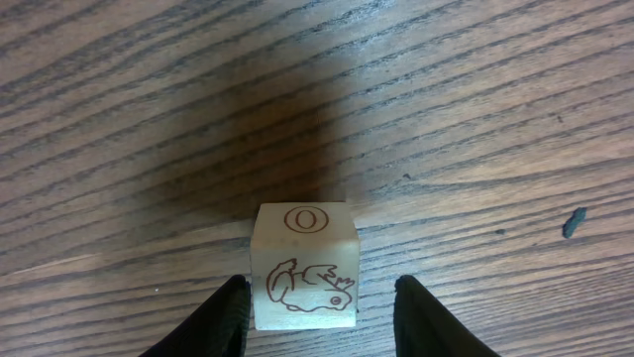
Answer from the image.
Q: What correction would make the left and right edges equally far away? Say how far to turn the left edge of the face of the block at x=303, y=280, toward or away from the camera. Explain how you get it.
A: Normal (right, down, forward): (0.03, 0.25, -0.97)
Result: 0°
